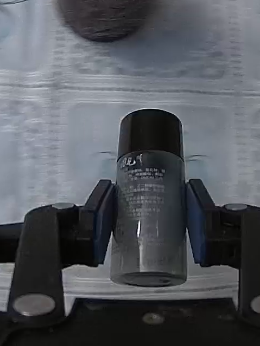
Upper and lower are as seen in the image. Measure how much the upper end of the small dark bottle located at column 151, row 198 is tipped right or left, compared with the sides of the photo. 0 deg
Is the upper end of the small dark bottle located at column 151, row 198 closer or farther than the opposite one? farther
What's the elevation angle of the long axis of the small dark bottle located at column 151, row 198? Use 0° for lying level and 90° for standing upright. 14 deg
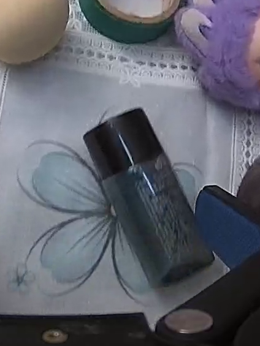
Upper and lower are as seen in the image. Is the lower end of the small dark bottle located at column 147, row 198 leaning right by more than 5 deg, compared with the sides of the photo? yes
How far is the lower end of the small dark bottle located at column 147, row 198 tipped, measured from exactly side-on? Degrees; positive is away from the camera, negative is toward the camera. 5
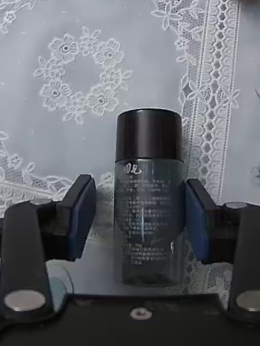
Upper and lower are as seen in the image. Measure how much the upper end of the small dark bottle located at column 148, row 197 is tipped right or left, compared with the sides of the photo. 2 deg right
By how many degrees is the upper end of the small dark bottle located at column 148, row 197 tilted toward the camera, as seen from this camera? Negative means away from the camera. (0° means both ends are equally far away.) -4
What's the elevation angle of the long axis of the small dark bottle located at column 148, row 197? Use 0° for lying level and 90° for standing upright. 2 deg
